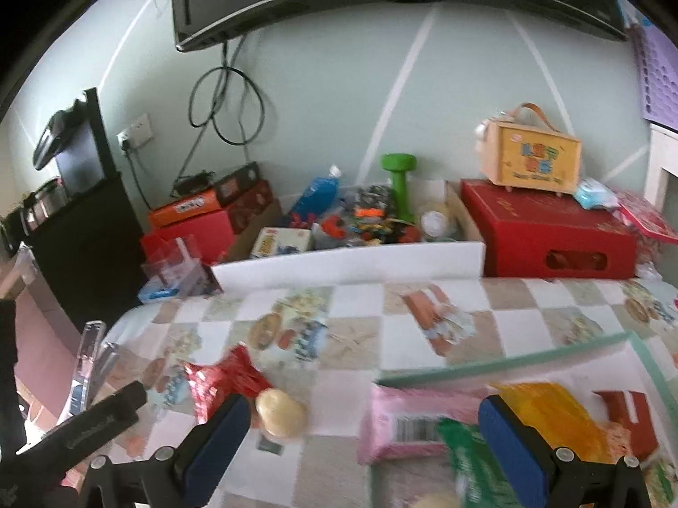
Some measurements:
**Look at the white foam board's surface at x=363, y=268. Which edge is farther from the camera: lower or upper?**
the lower edge

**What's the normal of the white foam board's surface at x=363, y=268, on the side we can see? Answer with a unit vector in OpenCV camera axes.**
[-0.19, 0.29, -0.94]

